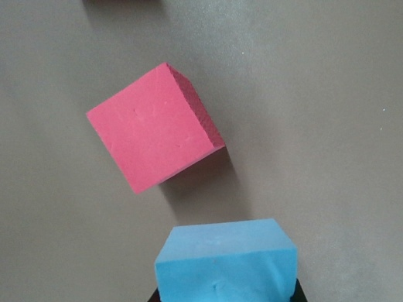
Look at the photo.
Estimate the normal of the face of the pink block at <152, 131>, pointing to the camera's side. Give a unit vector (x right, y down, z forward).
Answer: x=-0.20, y=0.05, z=-0.98
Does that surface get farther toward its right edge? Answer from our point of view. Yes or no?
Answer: no
